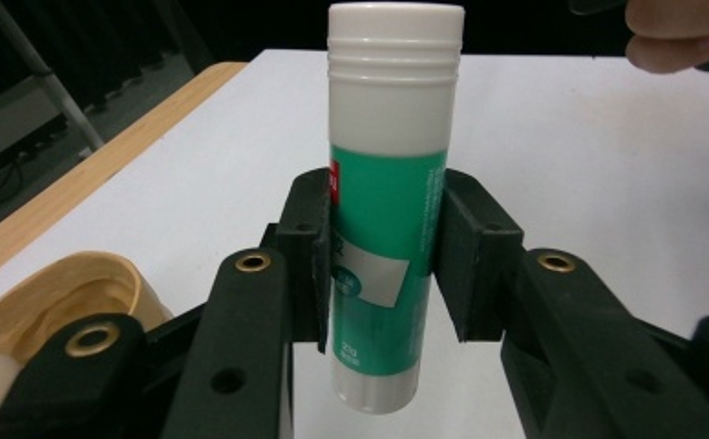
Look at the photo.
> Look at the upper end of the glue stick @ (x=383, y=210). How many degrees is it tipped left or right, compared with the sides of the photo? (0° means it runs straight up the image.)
2° right
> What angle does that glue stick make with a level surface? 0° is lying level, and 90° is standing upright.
64°
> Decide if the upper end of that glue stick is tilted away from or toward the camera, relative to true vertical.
away
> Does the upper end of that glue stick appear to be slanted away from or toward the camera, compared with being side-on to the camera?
toward
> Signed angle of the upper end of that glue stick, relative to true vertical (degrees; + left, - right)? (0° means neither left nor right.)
-11
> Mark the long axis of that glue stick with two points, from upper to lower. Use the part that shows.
(x=389, y=3) and (x=376, y=413)
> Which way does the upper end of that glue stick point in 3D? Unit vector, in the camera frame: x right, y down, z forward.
x=0.01, y=-0.93, z=-0.36
